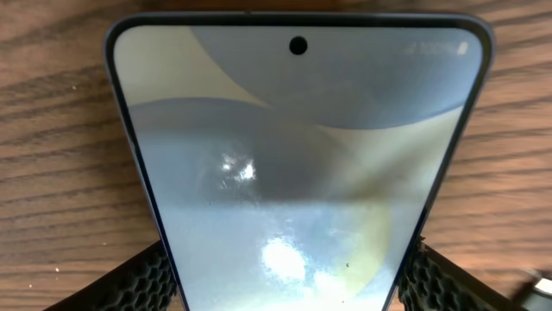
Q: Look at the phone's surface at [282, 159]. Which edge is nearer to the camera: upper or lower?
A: the upper edge
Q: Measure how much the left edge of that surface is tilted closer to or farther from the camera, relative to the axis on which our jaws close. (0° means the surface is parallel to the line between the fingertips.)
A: 0°
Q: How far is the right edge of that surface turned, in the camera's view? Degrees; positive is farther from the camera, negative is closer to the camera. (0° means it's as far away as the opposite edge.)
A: 1
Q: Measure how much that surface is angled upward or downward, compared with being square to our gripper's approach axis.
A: downward by 2°
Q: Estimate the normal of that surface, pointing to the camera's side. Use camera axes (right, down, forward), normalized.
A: (0.00, 0.47, -0.88)
